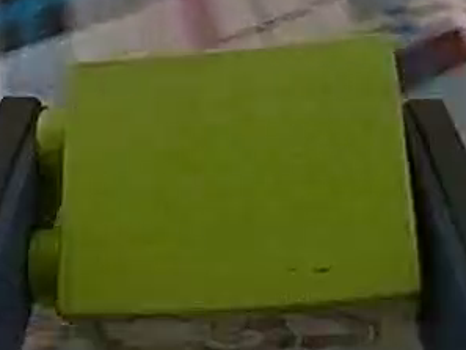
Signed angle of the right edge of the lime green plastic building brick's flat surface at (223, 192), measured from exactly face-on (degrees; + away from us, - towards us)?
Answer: -7
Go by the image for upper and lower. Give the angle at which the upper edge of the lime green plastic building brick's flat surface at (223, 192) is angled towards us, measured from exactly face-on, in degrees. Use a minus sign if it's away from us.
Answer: -22
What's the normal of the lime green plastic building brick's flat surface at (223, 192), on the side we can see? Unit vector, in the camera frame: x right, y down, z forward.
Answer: [-0.10, -0.39, -0.92]
